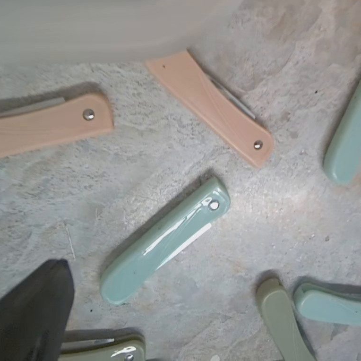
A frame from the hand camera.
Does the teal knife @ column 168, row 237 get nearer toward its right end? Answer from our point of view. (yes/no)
Yes.
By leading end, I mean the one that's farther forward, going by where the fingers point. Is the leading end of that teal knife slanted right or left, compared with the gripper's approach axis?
Right.
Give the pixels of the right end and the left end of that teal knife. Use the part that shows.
column 224, row 187 and column 101, row 295
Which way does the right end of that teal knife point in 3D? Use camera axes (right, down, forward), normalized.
x=0.77, y=-0.60, z=-0.22
